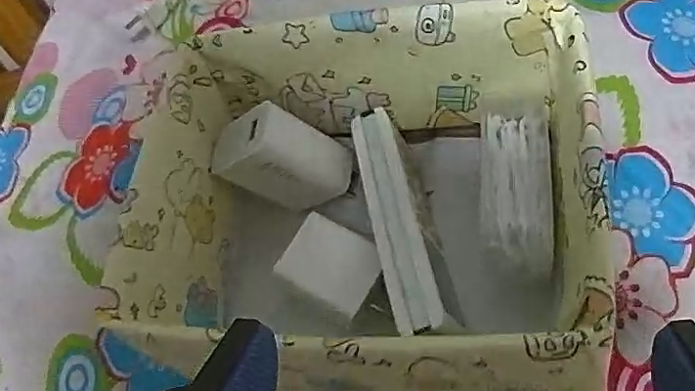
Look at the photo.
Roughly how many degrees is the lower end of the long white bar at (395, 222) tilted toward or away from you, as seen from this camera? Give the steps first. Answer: Ends: lower (426, 332); upper (366, 111)
Axis, upper to lower (right, down, forward): [0.18, 0.80, -0.58]
Result: toward me by 33 degrees
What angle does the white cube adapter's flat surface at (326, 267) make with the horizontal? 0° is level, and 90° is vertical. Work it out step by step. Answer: Normal (right, down, forward): [-0.06, -0.49, -0.87]
Up: [-0.25, -0.46, -0.85]
Result: 11 degrees
